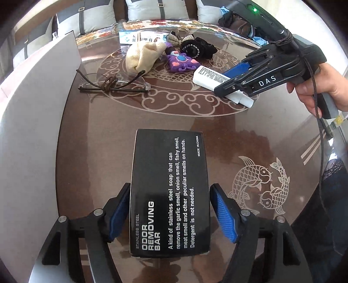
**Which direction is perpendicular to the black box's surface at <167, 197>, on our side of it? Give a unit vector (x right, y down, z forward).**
x=0.11, y=-0.48, z=-0.87

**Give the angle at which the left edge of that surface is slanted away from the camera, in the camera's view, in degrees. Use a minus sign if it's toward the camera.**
-4

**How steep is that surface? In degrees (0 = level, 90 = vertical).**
1°

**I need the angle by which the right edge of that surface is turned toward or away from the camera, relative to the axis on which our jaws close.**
4° away from the camera

